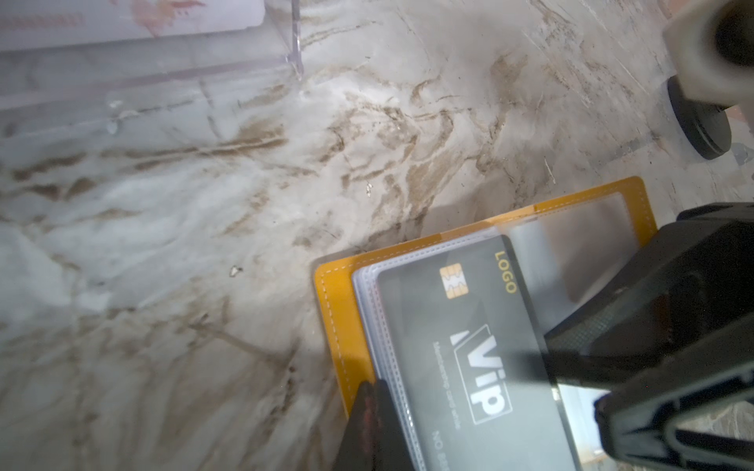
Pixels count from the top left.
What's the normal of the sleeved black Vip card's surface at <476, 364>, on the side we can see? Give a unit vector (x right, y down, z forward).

(0.12, -0.17, -0.98)

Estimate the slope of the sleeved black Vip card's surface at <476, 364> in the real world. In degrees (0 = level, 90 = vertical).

19°.

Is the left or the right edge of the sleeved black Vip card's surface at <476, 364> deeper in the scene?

The right edge.

